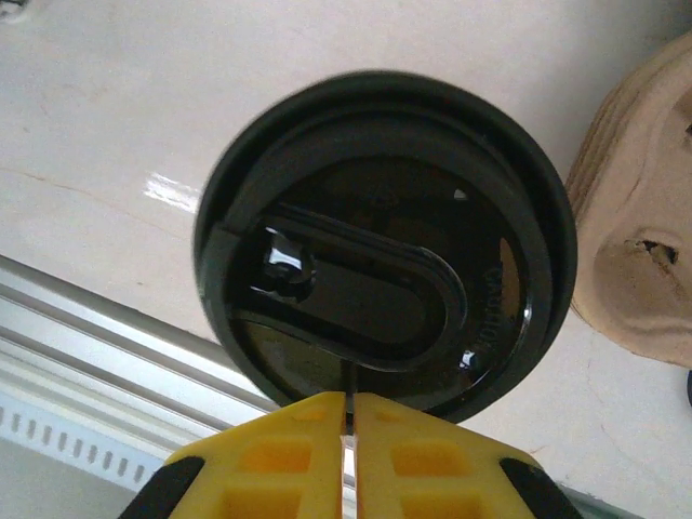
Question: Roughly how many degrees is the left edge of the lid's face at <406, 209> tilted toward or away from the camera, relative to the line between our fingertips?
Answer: 1° away from the camera

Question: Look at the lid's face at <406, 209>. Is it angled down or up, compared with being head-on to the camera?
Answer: down

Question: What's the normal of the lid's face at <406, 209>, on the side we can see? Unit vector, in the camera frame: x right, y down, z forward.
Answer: [-0.02, 0.27, -0.96]

